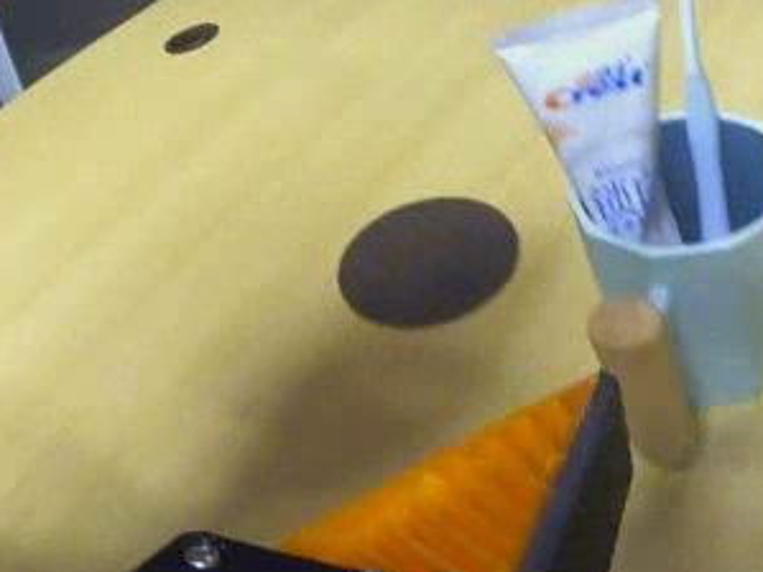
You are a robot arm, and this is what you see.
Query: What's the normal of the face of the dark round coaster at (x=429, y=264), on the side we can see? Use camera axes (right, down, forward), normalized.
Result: x=-0.35, y=-0.64, z=-0.68
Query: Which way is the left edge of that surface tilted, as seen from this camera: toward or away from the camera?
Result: away from the camera
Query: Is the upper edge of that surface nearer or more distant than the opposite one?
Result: more distant
